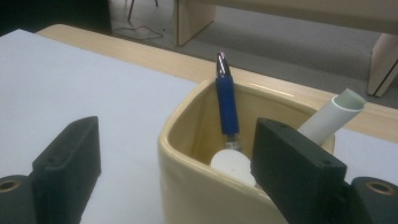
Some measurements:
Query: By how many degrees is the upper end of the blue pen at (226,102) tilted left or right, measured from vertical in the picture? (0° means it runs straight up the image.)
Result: 7 degrees left.
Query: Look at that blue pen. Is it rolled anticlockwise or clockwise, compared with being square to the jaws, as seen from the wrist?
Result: Anticlockwise.
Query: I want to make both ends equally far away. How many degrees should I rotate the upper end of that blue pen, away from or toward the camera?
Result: Turn it 6 degrees away from the camera.
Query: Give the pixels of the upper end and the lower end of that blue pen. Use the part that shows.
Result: (220,53) and (233,151)
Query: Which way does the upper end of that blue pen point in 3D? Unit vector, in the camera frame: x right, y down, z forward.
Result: (-0.14, -0.98, -0.13)
